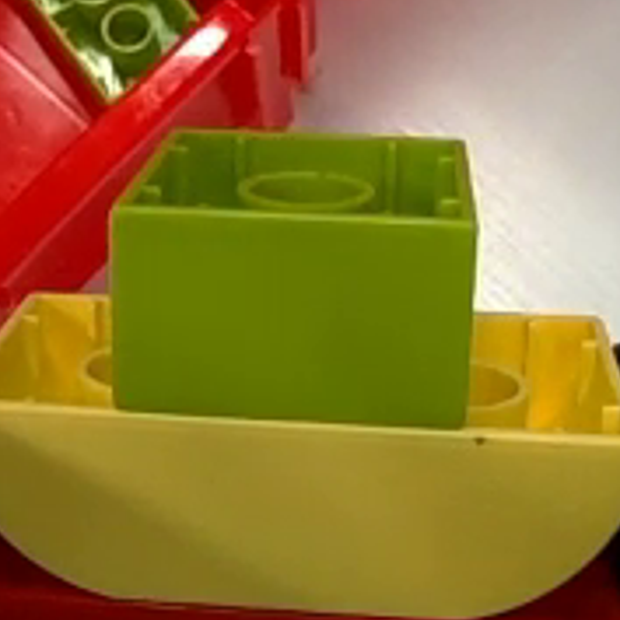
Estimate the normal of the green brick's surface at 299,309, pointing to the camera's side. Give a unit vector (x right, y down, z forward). x=-0.07, y=0.40, z=-0.91
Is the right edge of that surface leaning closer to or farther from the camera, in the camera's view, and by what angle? 5° closer
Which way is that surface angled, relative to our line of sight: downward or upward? down
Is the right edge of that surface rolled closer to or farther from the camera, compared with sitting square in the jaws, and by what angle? 4° closer
